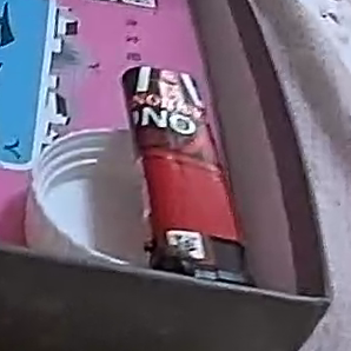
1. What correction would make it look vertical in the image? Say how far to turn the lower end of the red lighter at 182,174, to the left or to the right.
Turn it left by 12 deg
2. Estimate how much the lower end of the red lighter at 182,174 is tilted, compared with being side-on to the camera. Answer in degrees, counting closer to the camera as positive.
50
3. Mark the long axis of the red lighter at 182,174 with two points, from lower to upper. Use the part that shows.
204,288 and 155,61
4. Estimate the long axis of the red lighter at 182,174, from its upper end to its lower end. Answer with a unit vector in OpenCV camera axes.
(0.13, 0.65, -0.75)
